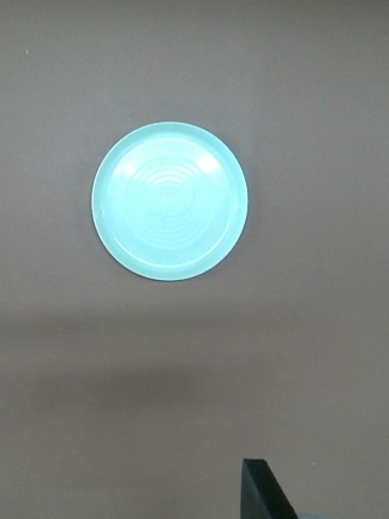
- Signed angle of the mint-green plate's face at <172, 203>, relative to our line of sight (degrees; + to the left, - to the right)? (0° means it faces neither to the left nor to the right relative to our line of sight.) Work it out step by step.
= Normal (right, down, forward): (0.14, 0.09, -0.99)
Result: -5
